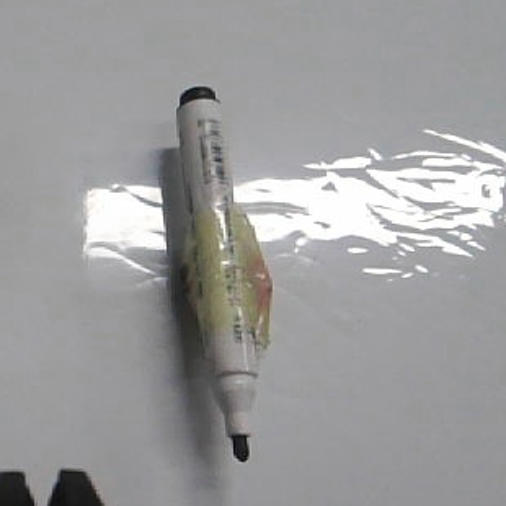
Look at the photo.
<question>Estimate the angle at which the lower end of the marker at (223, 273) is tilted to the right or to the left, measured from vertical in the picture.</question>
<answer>Right by 9 degrees</answer>
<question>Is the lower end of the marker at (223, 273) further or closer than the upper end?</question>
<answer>Closer</answer>
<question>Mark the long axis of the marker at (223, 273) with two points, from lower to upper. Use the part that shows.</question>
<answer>(251, 458) and (195, 87)</answer>
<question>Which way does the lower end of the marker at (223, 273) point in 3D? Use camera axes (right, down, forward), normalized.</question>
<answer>x=0.15, y=0.91, z=-0.38</answer>
